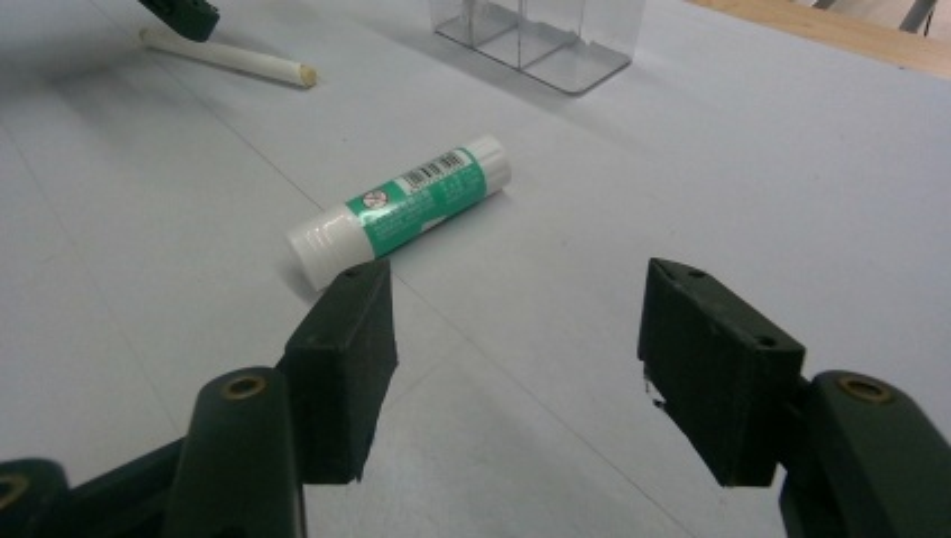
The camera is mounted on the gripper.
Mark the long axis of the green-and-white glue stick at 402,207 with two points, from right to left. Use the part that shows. 506,155 and 296,261
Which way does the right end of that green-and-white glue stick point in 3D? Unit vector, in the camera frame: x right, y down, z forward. [0.81, -0.48, 0.34]
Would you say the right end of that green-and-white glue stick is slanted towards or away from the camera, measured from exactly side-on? away
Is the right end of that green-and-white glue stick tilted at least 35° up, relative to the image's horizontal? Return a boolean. false
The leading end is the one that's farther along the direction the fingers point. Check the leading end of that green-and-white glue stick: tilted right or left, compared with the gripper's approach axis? right
